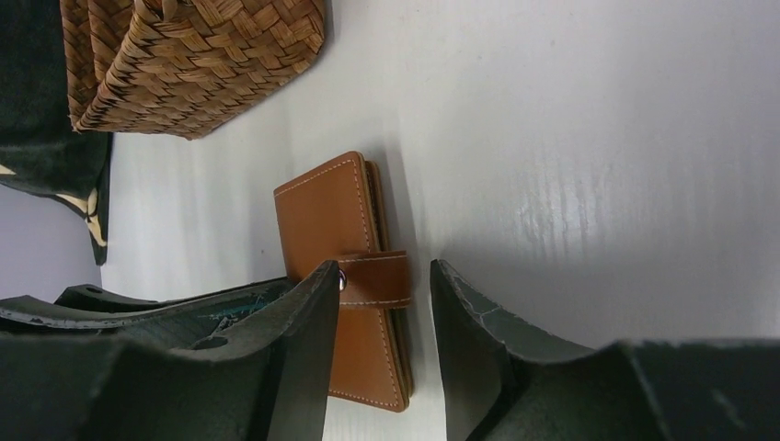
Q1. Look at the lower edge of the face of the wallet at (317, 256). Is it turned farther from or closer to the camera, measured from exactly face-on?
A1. Farther.

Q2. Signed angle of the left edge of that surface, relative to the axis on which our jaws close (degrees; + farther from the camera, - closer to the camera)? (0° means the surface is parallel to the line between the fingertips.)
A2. 45

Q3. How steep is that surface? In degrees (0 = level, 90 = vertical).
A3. 1°.

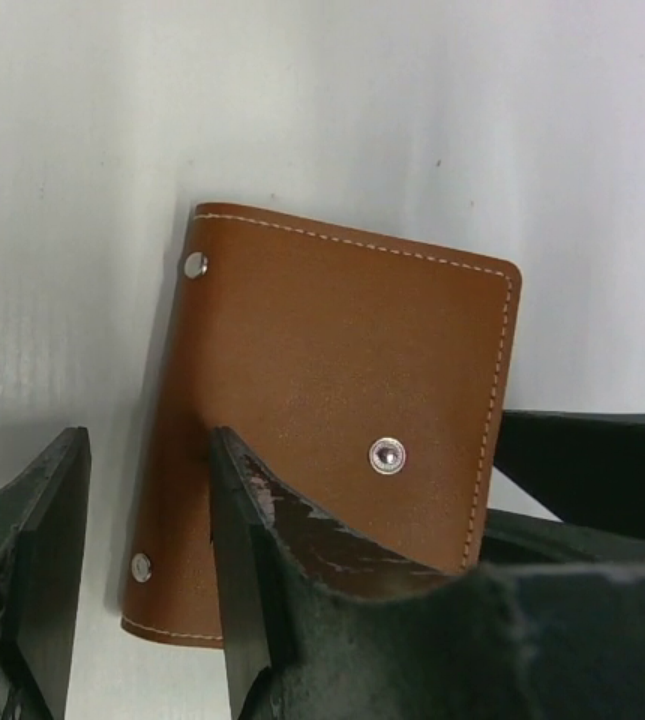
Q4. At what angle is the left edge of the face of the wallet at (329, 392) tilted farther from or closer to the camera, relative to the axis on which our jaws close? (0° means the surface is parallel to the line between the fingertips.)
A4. Closer by 5°.

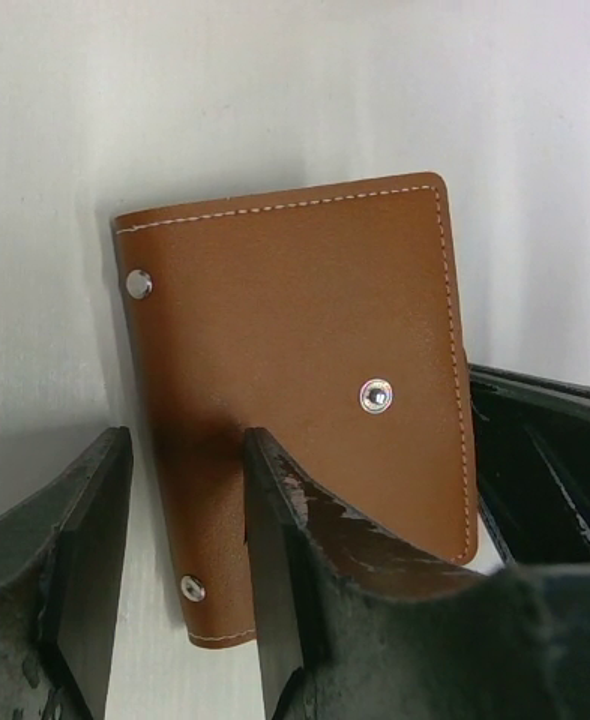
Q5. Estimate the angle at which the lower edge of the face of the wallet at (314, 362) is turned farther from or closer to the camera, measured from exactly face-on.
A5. Farther by 6°.

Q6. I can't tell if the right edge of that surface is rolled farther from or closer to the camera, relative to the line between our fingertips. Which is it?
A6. Farther.

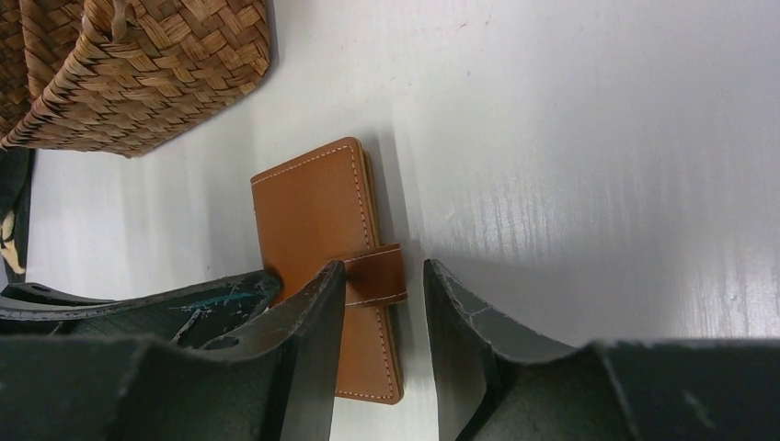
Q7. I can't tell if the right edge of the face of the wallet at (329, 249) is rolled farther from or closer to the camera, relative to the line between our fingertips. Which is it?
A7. Closer.

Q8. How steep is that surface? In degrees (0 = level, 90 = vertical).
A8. 1°.

